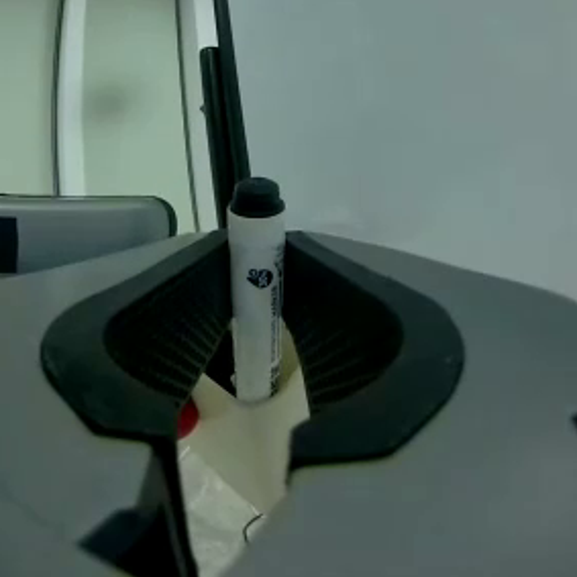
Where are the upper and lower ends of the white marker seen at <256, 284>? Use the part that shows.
<256, 178> and <256, 400>
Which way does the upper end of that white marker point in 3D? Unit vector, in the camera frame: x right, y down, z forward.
[0.03, -0.80, -0.60]
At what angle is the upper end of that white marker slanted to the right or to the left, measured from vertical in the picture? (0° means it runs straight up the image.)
0 degrees
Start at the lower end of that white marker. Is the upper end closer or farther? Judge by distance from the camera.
closer
